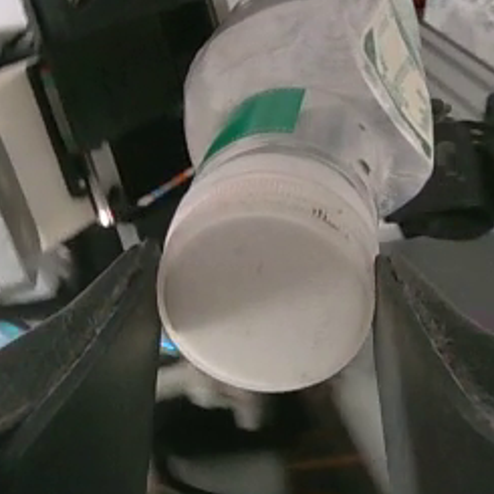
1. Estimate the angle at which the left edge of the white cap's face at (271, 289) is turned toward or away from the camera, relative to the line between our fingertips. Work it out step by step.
Normal (right, down, forward): x=-0.09, y=0.48, z=-0.87
Line between the fingertips: x=1.00, y=0.01, z=-0.04
Result: away by 2 deg
